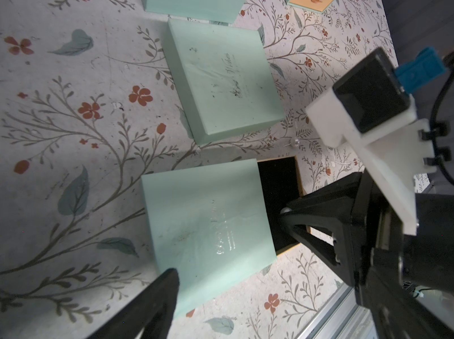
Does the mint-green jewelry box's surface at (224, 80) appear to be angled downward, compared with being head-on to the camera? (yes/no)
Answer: no
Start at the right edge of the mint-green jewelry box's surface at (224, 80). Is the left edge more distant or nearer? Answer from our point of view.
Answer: nearer
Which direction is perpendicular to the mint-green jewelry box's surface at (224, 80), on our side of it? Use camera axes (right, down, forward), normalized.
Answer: [0.38, -0.15, -0.91]
